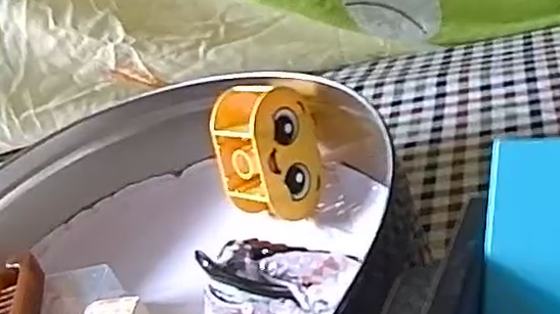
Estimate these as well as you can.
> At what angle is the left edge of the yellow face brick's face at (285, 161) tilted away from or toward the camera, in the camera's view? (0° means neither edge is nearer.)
41° toward
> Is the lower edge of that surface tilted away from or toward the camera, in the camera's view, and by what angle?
4° away
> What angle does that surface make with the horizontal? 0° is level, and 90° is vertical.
85°
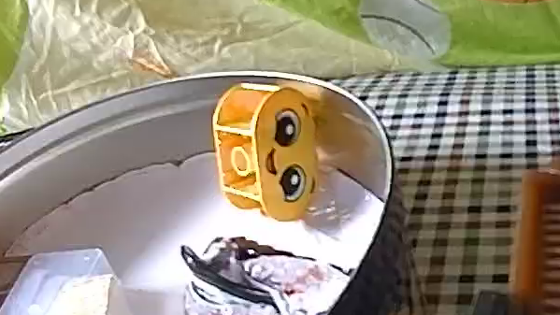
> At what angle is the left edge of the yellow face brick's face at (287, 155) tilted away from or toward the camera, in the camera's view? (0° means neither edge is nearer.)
40° toward
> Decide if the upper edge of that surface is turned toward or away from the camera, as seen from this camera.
toward
